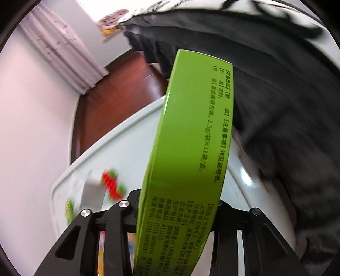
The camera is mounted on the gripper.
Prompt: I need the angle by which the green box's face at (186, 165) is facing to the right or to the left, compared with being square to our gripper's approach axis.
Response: Right by 1 degree

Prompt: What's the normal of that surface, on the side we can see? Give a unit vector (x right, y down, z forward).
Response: (0.01, -0.14, -0.99)

